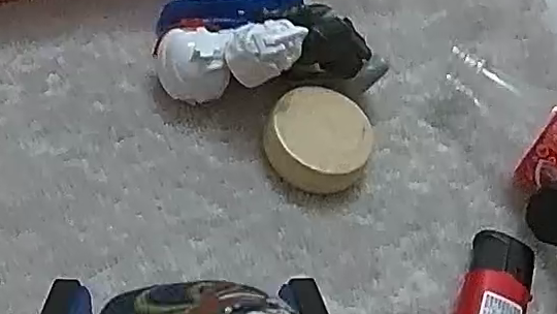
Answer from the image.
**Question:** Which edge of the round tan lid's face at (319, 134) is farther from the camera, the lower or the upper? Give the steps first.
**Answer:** Normal (right, down, forward): x=0.29, y=-0.54, z=-0.79
Result: Upper.

